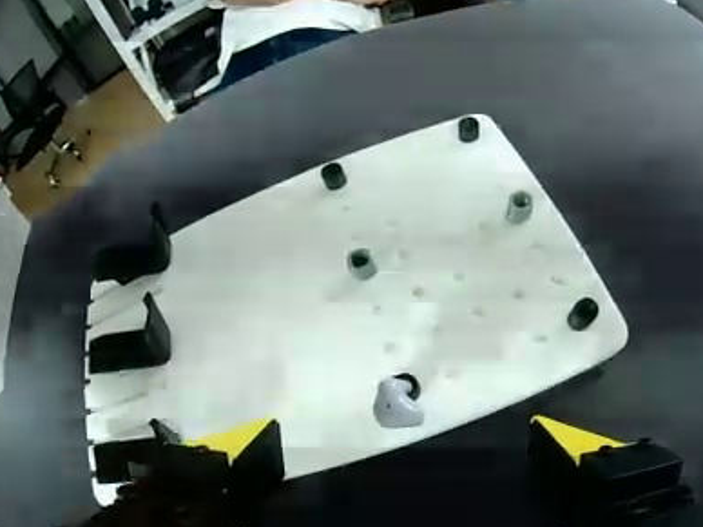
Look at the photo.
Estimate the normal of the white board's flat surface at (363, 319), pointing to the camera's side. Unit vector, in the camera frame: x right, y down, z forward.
x=-0.27, y=-0.49, z=-0.83
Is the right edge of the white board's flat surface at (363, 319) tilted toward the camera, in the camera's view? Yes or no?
yes
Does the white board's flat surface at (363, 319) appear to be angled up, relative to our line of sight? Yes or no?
yes
